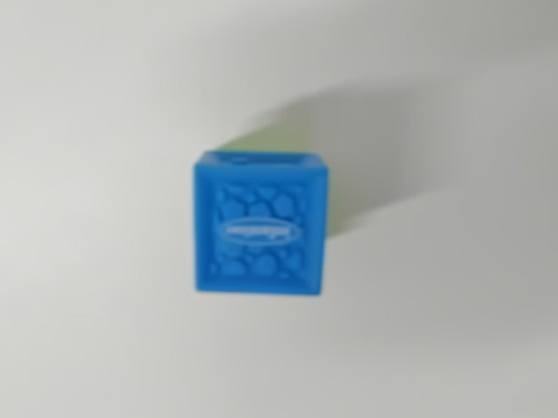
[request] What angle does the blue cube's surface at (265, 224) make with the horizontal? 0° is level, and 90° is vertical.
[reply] 1°
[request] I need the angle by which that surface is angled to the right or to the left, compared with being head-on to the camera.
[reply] 1° to the right
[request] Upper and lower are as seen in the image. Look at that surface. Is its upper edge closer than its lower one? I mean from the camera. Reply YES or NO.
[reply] YES
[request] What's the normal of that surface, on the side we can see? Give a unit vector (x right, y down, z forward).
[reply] (0.04, 0.18, -0.98)
